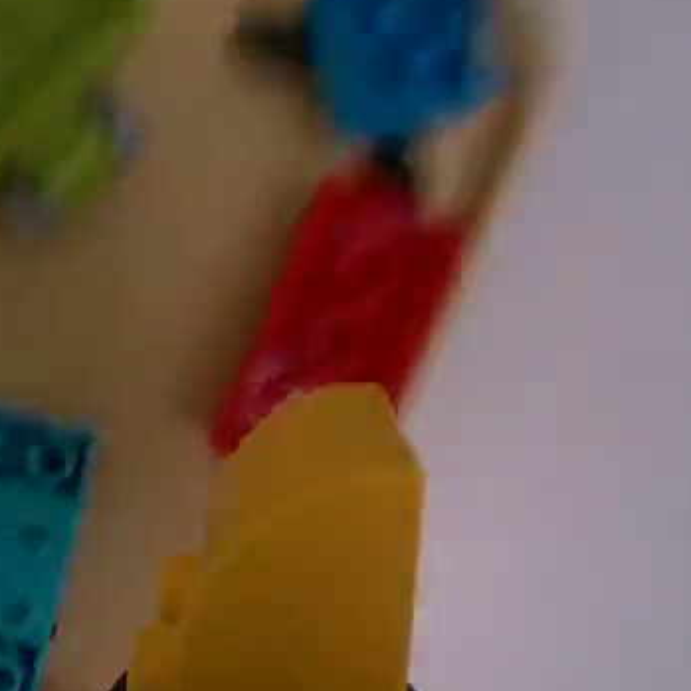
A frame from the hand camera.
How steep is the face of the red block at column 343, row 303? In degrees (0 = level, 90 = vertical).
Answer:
3 degrees
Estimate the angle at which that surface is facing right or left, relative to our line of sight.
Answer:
15 degrees right
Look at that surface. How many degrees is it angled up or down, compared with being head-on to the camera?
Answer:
3 degrees up
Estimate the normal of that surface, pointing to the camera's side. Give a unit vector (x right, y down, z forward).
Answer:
x=0.26, y=0.00, z=-0.97
